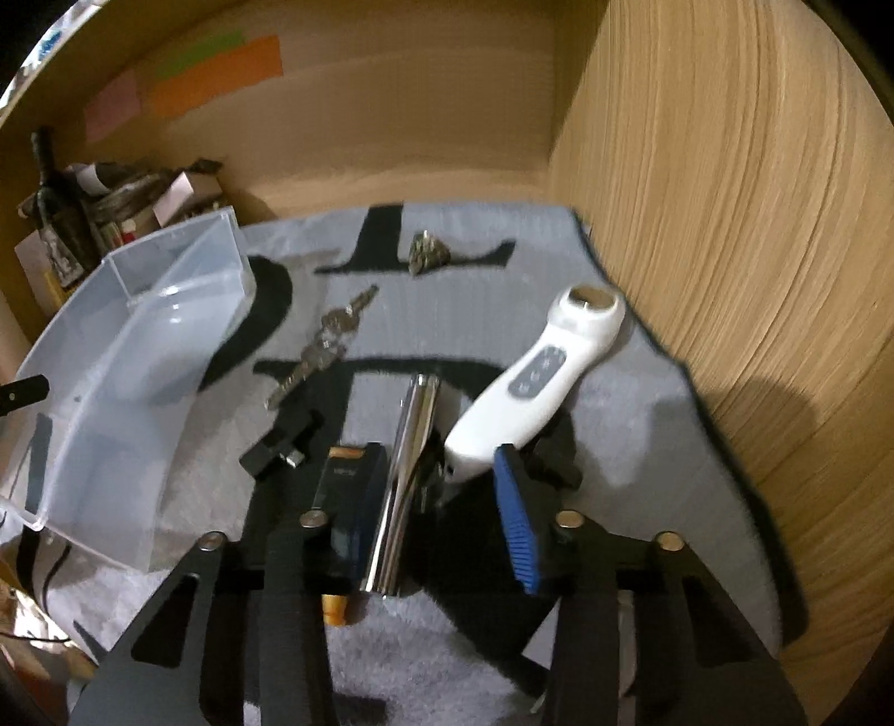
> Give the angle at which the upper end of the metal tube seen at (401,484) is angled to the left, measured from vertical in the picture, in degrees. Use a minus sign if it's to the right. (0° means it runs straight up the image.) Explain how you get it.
Ends: upper (425,374); lower (378,594)
Result: -12
